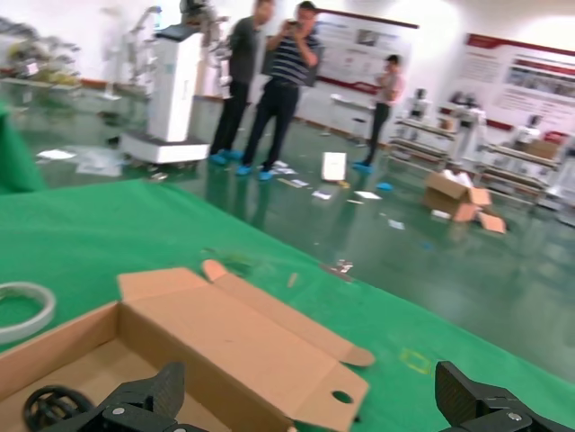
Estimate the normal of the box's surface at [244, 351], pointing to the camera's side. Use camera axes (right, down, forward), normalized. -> x=0.37, y=-0.92, z=-0.10
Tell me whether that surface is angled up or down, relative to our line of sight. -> up
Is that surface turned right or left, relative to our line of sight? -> right
